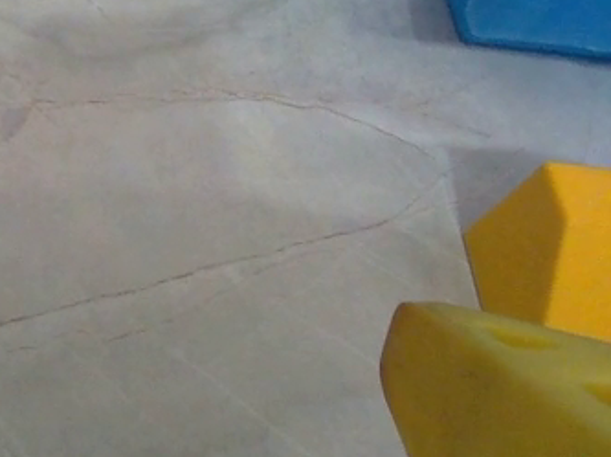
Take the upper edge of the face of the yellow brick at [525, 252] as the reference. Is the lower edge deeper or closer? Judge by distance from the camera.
Closer.
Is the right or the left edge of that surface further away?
Left.
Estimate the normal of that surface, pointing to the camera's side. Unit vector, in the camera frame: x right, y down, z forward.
x=-0.92, y=-0.13, z=-0.36
